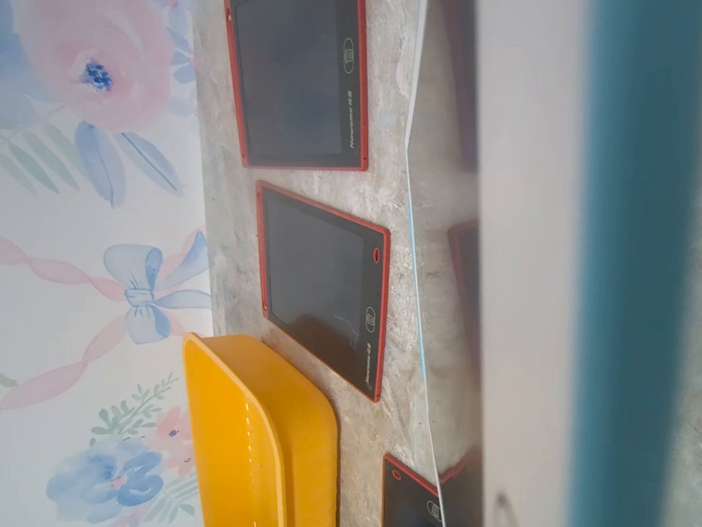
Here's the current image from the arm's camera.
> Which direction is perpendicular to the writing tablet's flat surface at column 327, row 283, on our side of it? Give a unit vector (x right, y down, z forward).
x=-0.84, y=0.09, z=-0.53
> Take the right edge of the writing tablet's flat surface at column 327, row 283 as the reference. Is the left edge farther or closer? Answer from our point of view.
farther
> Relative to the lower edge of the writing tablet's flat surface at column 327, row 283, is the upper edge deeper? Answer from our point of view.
no
